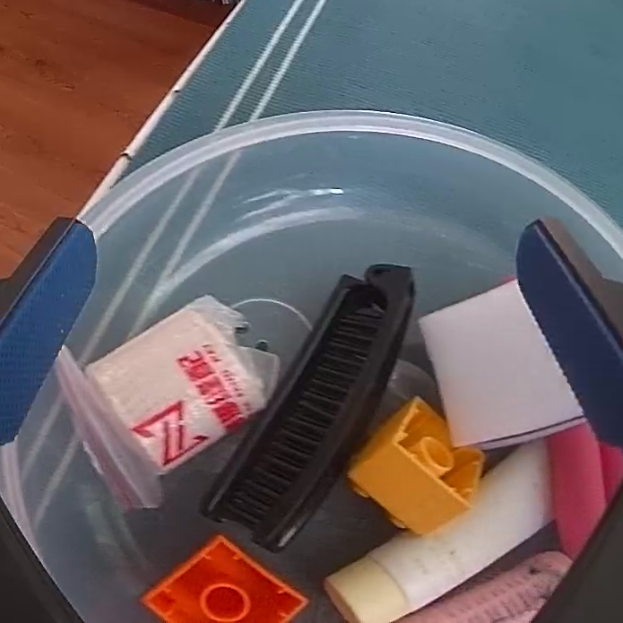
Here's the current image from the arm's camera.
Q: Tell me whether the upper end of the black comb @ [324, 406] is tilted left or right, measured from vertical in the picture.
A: right
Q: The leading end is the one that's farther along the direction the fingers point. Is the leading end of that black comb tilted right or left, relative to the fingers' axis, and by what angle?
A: 31° right
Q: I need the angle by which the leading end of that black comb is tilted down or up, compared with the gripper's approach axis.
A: 26° up
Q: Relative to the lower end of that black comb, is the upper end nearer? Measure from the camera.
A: no
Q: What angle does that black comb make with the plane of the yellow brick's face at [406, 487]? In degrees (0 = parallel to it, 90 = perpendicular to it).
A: 44°
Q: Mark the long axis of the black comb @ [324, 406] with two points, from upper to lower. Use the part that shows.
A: [399, 263] and [240, 541]
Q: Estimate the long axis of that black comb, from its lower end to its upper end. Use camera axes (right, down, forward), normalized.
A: (0.46, -0.81, 0.37)
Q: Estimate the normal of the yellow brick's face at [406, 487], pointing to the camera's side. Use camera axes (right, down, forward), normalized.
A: (-0.36, 0.25, -0.90)
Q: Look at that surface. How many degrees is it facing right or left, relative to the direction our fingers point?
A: 25° left
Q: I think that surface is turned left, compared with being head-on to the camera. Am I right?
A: yes
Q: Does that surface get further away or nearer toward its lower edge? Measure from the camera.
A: further away
